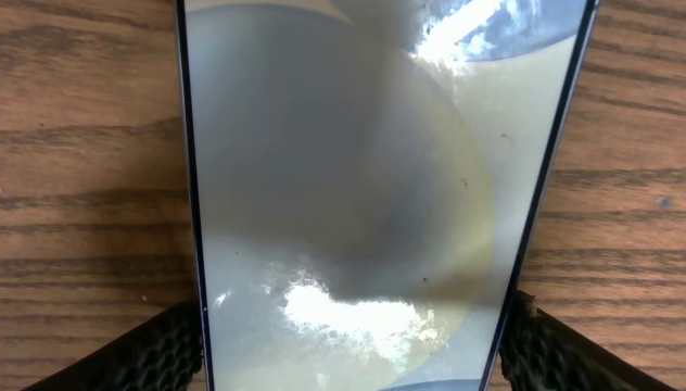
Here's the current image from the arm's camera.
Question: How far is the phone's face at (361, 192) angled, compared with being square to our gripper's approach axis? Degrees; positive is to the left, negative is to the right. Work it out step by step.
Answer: Normal (right, down, forward): x=0.02, y=0.33, z=-0.94
Fingers: x=0.00, y=-0.44, z=0.90
Result: -1

